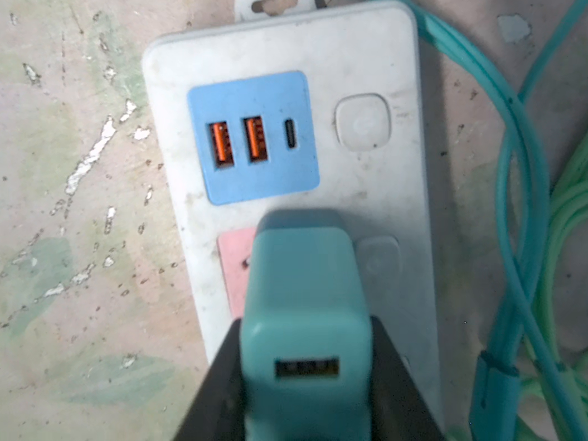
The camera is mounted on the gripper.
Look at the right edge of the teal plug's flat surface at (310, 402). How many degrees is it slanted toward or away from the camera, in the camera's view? 5 deg away from the camera
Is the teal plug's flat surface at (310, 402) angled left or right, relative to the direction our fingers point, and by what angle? 2 deg right
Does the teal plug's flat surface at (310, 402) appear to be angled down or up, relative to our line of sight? down
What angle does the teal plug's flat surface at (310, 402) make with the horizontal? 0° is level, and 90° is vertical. 3 deg
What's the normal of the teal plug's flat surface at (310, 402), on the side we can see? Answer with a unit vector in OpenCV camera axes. (0.02, 0.40, -0.92)
